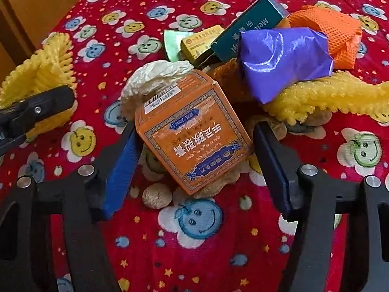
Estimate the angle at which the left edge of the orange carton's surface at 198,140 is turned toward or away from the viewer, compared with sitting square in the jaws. 11° toward
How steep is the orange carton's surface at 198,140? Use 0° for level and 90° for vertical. 52°
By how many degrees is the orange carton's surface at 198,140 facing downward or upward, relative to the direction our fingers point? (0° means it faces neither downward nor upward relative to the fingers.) 12° up
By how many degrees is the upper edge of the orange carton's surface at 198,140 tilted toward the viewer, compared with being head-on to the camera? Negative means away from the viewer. 21
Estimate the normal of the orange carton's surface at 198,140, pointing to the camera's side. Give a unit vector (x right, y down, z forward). (0.17, 0.38, -0.91)
